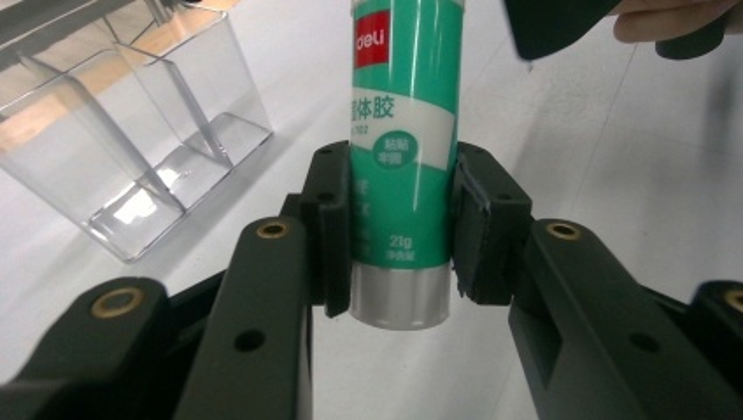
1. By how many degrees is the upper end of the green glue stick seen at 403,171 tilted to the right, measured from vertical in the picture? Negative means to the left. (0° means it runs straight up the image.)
2
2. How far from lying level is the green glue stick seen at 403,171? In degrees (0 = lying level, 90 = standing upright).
44 degrees
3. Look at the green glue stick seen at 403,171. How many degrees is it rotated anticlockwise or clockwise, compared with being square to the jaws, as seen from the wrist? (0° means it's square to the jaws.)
1 degree clockwise
